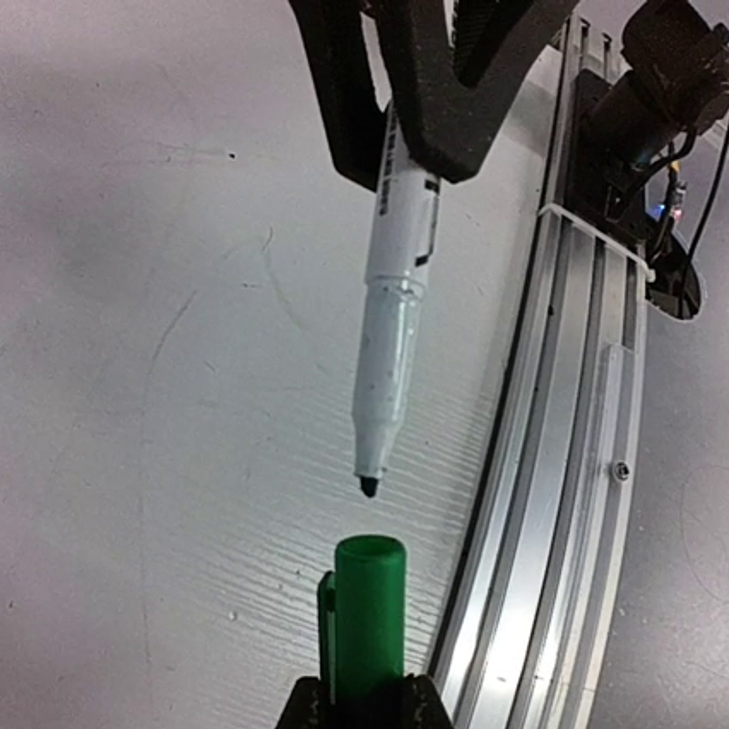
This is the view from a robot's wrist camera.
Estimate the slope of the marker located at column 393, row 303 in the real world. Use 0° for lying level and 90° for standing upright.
20°

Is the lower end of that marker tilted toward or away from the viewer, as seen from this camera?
toward

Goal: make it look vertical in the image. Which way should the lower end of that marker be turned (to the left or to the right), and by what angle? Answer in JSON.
{"turn": "right", "degrees": 7}

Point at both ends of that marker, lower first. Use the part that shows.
column 368, row 497 and column 417, row 109

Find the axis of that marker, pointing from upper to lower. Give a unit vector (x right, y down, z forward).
x=-0.13, y=0.99, z=-0.09

